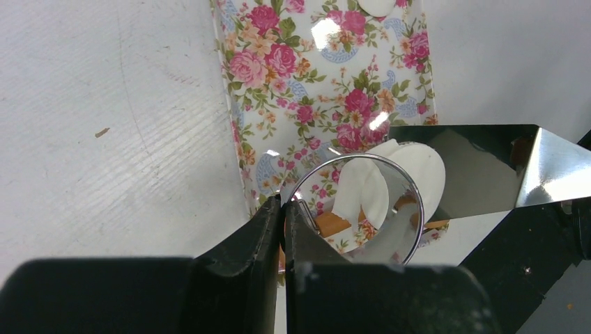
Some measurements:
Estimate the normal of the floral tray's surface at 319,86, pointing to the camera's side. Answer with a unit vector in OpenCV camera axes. x=0.27, y=0.04, z=-0.96
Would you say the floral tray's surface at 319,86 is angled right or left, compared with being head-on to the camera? Right
